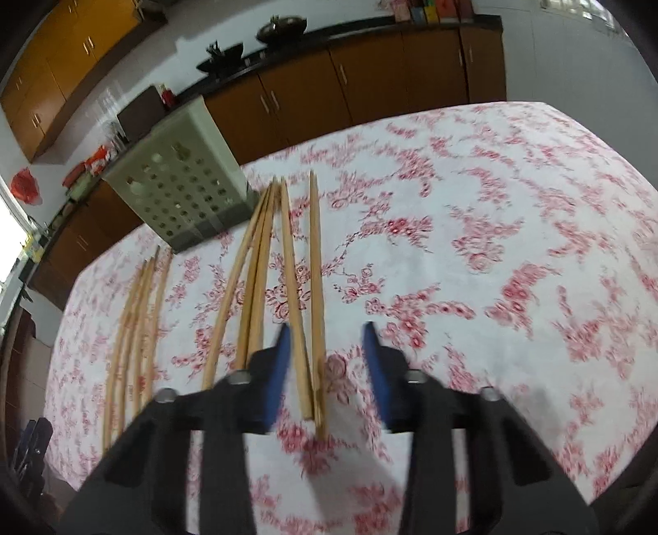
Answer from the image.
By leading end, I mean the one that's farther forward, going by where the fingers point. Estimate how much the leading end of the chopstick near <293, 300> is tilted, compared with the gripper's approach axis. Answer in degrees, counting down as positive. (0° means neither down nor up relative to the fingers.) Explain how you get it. Ends: upper <282, 180>; lower <309, 419>
Axis, lower to upper (right, down, forward): x=-0.17, y=-0.76, z=0.62
Fingers: x=-0.01, y=-0.25, z=0.97
Result: -36
